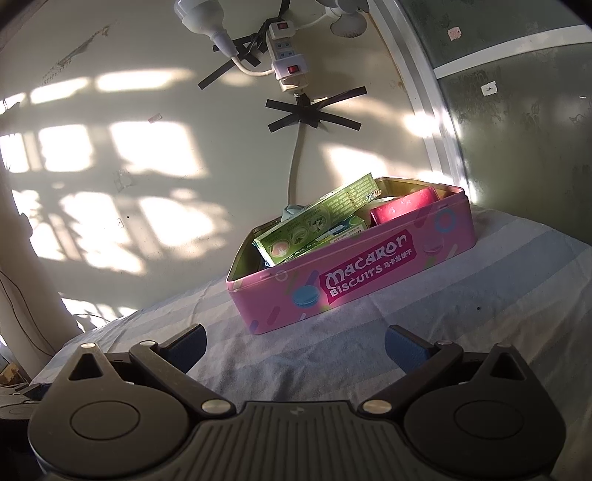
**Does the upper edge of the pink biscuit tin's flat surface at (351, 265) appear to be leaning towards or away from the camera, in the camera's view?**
towards

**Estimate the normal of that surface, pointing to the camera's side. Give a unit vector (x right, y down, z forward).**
[0.04, 0.24, -0.97]

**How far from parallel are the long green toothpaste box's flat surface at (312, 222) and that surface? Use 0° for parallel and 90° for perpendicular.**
23 deg

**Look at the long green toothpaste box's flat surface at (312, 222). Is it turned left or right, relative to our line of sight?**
right

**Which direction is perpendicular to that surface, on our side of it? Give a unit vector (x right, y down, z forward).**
[0.32, -0.03, -0.95]

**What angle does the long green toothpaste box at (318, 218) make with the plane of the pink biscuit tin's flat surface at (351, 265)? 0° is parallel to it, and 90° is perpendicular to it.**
22 deg

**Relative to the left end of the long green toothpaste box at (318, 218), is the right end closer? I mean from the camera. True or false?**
false

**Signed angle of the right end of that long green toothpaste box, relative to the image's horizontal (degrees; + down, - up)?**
-34

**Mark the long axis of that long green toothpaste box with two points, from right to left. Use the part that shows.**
(375, 180) and (262, 257)

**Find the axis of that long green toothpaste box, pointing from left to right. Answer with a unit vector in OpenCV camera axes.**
[0.79, -0.55, 0.29]

